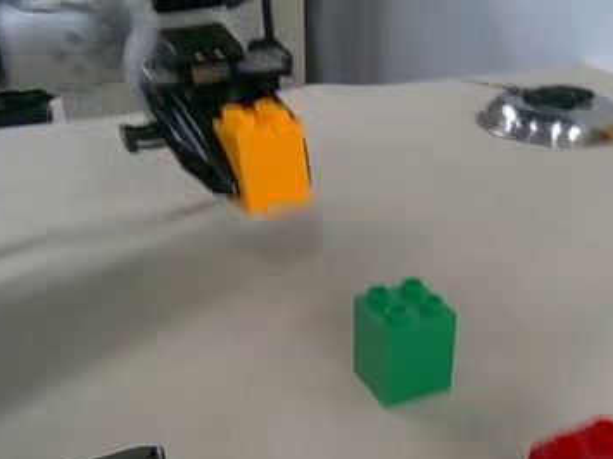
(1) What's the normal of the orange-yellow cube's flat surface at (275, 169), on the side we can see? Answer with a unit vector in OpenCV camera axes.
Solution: [0.39, 0.40, -0.83]
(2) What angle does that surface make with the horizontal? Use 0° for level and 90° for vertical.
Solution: 86 degrees.
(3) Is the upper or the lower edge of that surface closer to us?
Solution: The upper edge.
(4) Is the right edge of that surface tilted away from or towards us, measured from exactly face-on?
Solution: Away from us.
